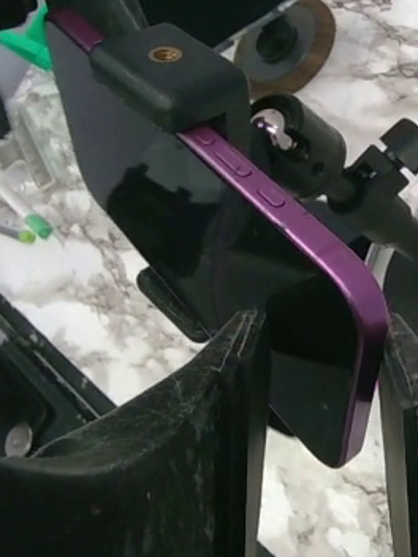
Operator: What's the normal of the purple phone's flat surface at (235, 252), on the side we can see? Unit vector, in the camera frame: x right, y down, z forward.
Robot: (-0.83, 0.42, -0.36)
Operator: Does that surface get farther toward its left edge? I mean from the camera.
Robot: Yes
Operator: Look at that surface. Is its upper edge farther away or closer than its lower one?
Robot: Closer
